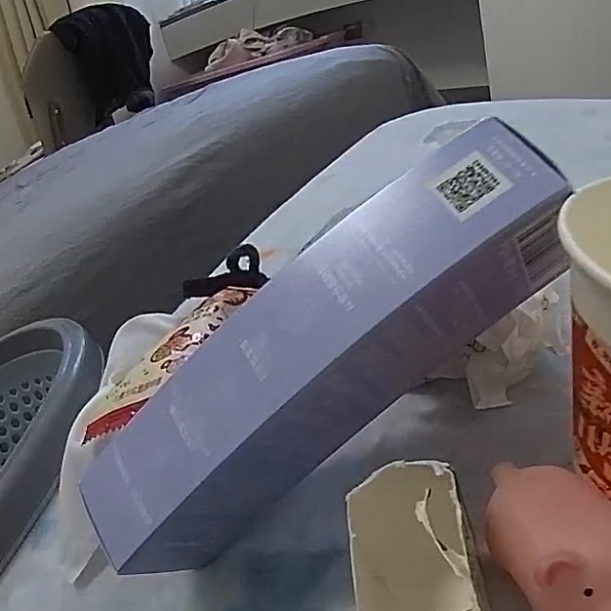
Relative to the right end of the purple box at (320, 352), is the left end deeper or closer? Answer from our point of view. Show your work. Ends: left (117, 572); right (554, 163)
Axis, right to left (right, down, forward): [-0.72, 0.67, 0.16]
Result: Deeper
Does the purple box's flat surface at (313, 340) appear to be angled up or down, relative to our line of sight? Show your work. Normal (right, down, forward): [-0.47, -0.36, -0.81]
Result: Up
